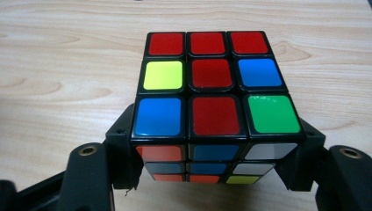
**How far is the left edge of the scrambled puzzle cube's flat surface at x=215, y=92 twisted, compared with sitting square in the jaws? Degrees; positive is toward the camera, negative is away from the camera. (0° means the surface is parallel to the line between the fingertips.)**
-3

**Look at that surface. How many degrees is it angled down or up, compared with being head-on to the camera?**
up by 34 deg

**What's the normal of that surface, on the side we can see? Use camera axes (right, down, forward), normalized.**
x=-0.04, y=-0.50, z=-0.87

